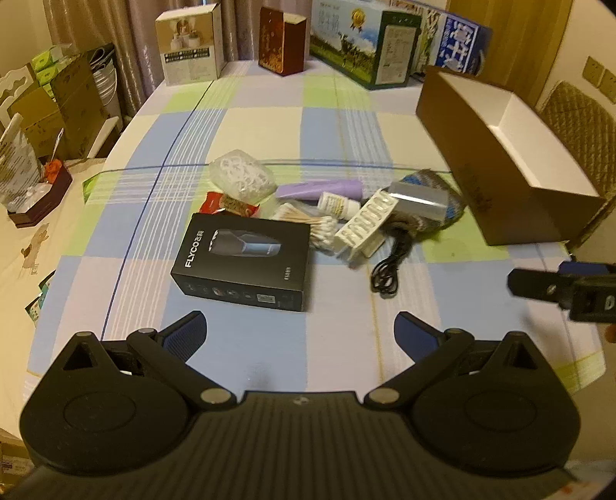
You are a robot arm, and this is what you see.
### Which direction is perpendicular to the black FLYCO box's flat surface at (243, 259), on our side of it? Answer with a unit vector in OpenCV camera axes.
x=0.06, y=-0.56, z=-0.83

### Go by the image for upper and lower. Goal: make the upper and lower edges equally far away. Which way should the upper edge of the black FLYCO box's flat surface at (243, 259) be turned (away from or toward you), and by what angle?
turn it 32 degrees toward me

